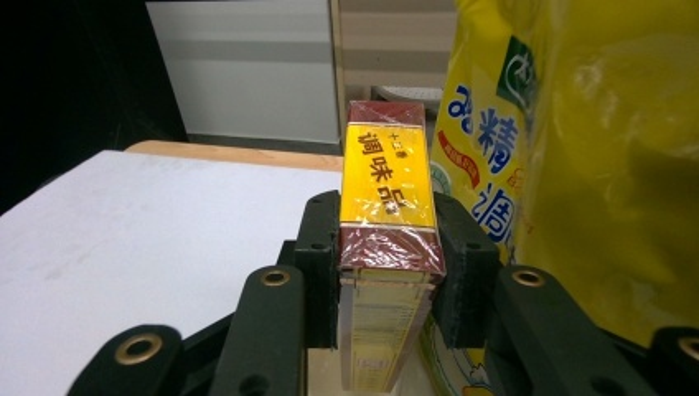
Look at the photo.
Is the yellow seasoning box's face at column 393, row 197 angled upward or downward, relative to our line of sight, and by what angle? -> 37° up
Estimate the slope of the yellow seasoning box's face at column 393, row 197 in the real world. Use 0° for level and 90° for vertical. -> 16°
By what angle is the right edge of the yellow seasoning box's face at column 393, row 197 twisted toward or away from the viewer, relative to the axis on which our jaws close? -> 1° away
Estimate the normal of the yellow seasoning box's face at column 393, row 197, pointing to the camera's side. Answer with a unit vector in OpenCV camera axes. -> [0.03, -0.60, -0.80]
